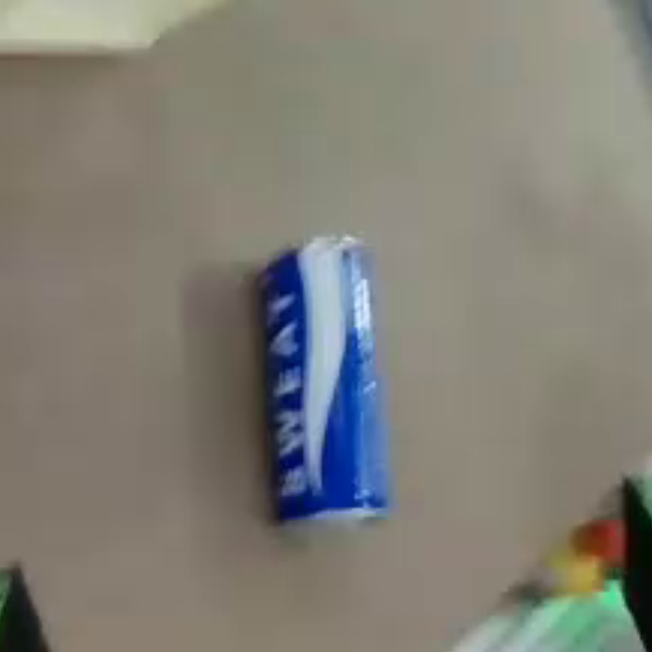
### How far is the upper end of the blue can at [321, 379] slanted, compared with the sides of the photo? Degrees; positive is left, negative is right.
1

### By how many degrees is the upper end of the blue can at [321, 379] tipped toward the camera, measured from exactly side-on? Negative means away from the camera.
-9

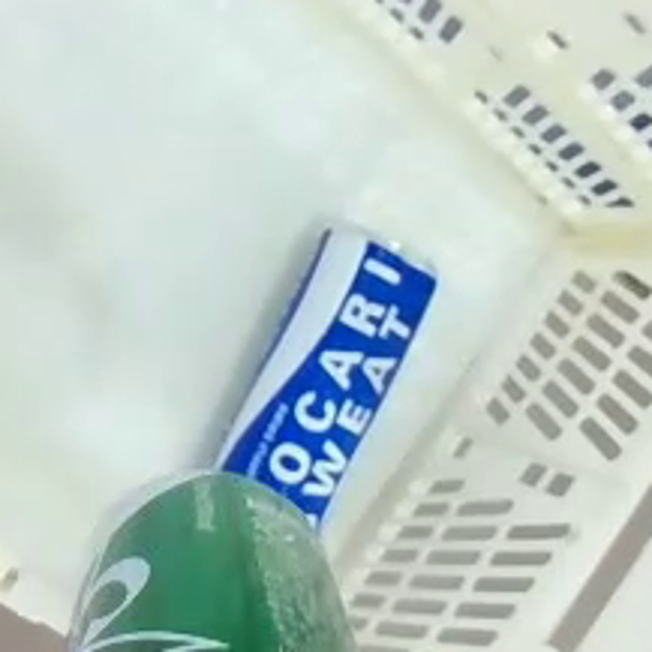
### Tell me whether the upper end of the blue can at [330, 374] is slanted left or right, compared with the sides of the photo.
Right

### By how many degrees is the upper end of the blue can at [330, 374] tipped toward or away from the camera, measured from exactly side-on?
5° away

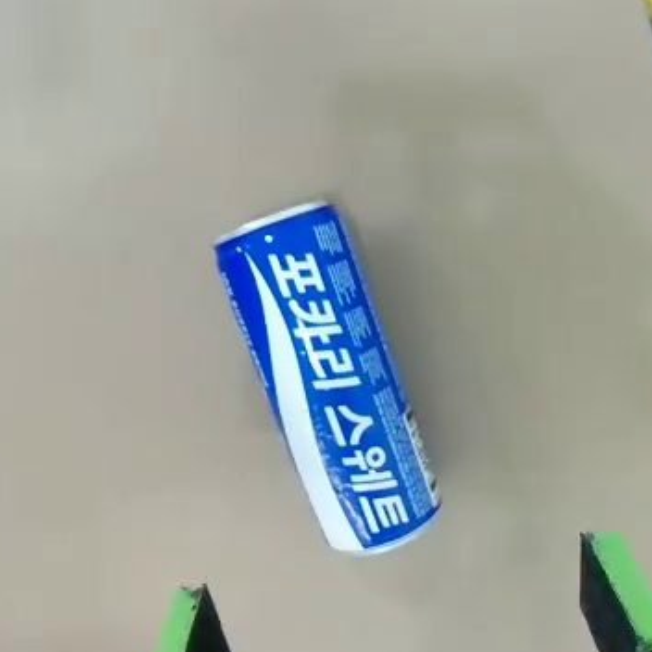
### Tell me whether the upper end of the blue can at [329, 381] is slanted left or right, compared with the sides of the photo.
Left

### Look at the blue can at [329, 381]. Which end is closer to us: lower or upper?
Upper

